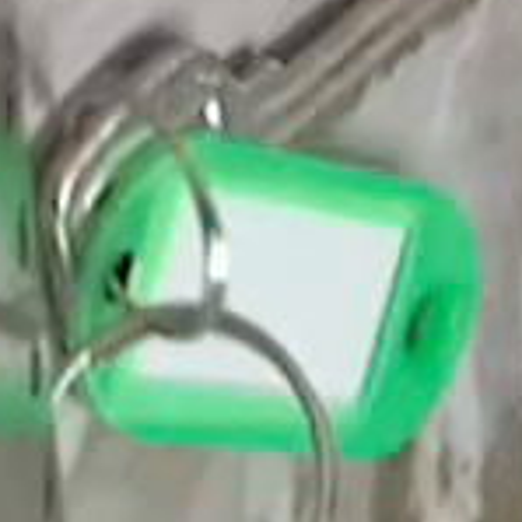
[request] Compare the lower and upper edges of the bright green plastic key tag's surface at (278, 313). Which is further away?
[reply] Lower
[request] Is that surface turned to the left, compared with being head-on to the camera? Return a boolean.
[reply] False
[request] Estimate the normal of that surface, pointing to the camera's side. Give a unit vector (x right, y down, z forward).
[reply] (0.65, 0.41, -0.64)
